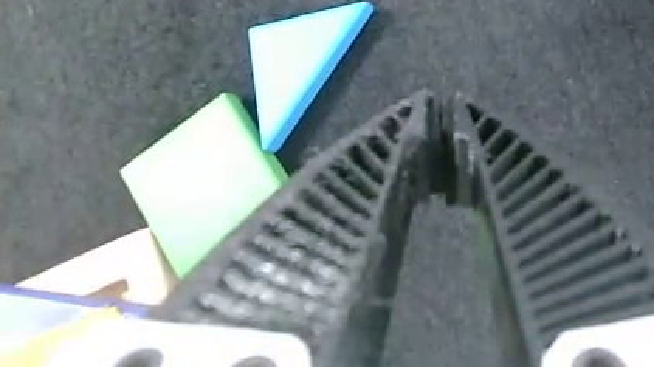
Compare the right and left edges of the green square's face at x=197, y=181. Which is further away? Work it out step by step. Normal (right, down, forward): (-0.36, 0.01, -0.93)
Result: the left edge
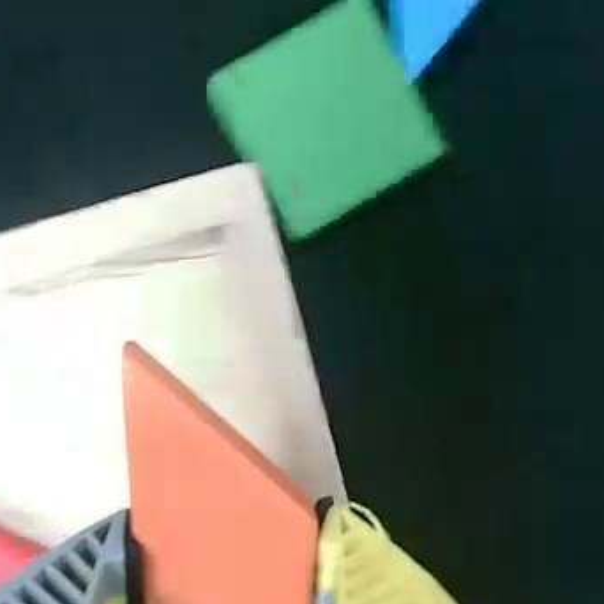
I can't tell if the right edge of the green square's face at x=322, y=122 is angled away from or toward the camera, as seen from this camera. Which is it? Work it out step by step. Normal (right, down, forward): (0.26, -0.07, -0.96)
Result: away from the camera
